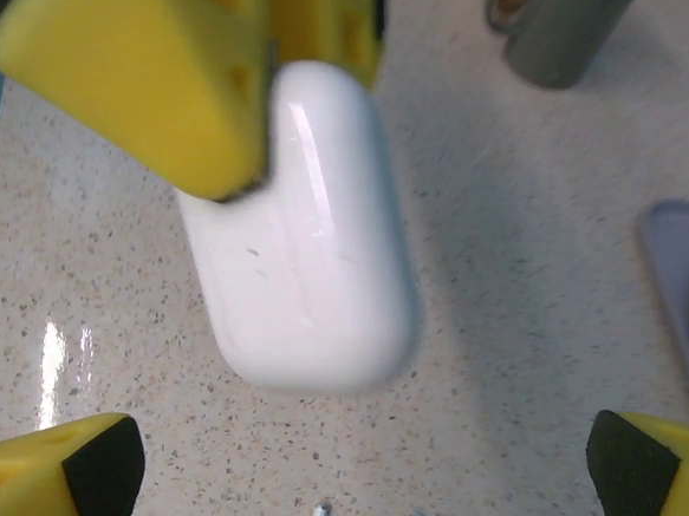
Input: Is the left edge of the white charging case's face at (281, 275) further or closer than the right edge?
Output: Further
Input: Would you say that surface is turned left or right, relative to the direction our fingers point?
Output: Left
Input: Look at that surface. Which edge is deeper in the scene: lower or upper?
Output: Lower
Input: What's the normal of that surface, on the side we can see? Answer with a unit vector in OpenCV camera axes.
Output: (-0.48, 0.17, -0.86)
